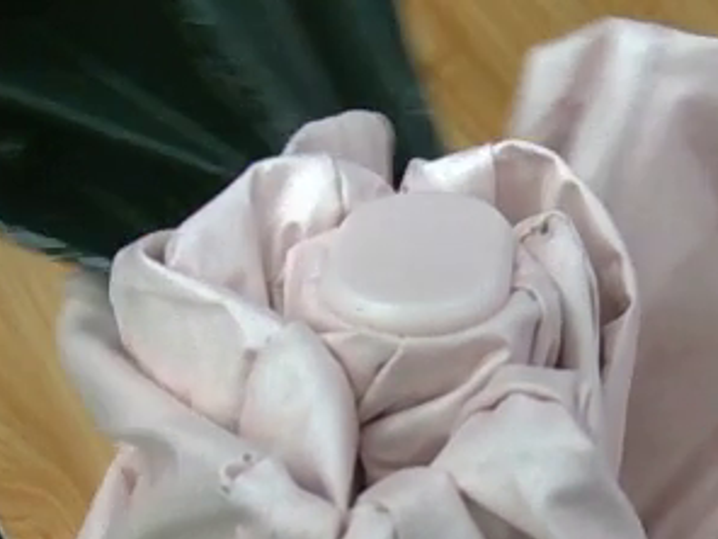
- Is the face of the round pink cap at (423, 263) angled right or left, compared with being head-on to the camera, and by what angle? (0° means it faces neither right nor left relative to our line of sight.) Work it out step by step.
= Normal (right, down, forward): (-0.10, -0.72, -0.69)
Result: left by 5°
